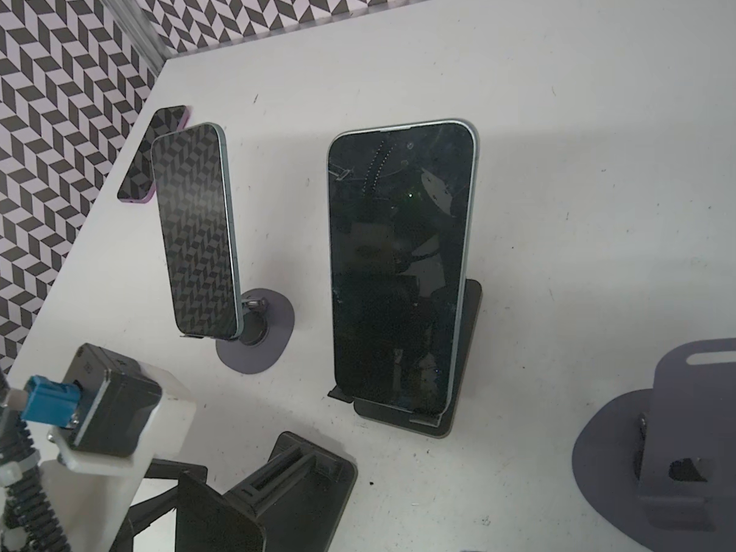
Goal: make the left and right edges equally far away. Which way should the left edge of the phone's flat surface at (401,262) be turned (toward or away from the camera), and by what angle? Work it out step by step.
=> Normal (right, down, forward): (-0.32, 0.31, -0.89)
Result: Turn it toward the camera by 15°
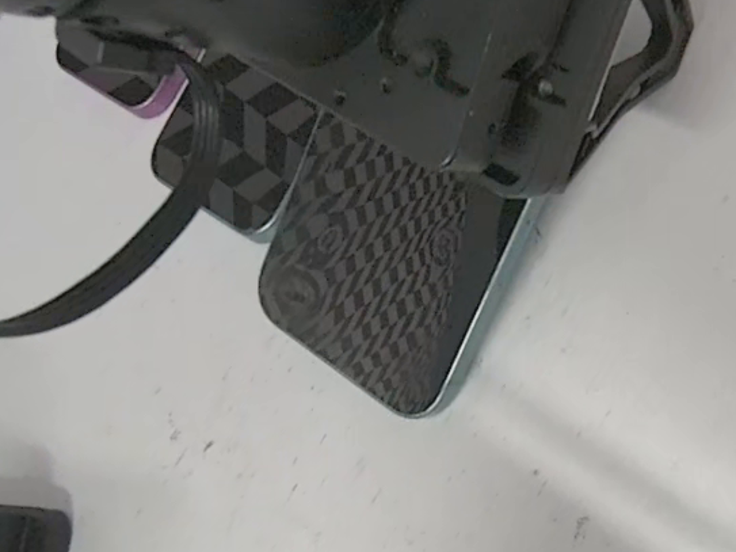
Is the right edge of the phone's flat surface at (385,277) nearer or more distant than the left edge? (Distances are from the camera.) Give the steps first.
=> Normal (right, down, forward): (-0.46, -0.25, -0.85)
Result: Nearer
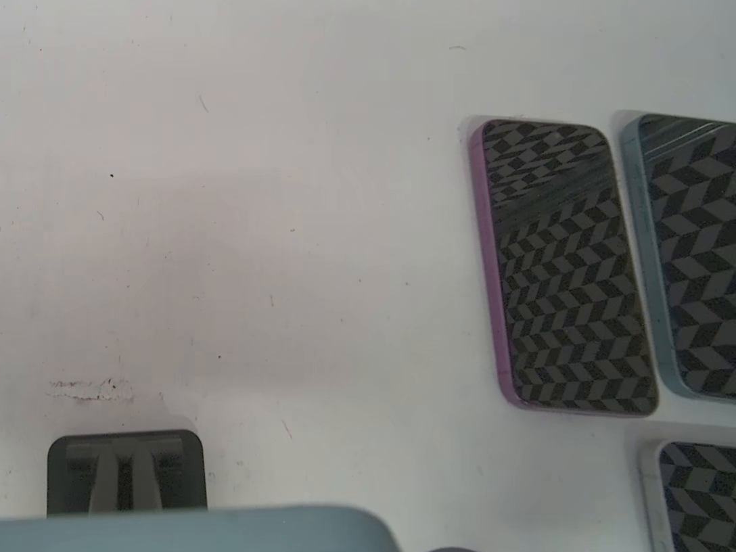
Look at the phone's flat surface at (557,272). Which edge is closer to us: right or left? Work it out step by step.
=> Normal (right, down, forward): (0.46, -0.28, -0.85)
Result: The left edge
